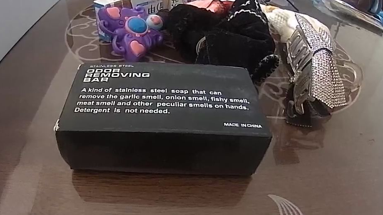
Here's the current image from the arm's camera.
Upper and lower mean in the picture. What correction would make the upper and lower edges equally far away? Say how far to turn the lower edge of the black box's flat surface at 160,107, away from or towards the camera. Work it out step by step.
Normal (right, down, forward): [0.12, -0.73, -0.67]
Result: turn it 47° away from the camera

